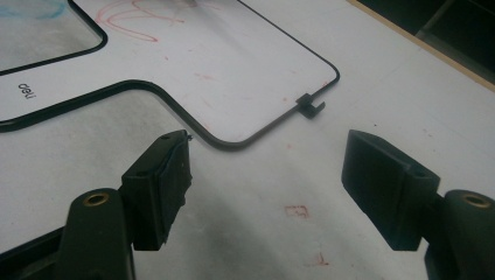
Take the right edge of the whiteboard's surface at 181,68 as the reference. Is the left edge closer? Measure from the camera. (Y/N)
Y
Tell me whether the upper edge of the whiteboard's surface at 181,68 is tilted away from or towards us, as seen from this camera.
away
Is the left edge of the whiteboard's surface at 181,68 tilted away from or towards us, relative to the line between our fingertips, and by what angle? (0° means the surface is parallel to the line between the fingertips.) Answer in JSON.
{"direction": "towards", "degrees": 14}
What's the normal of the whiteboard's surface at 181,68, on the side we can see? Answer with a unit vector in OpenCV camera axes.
[0.26, -0.61, -0.75]
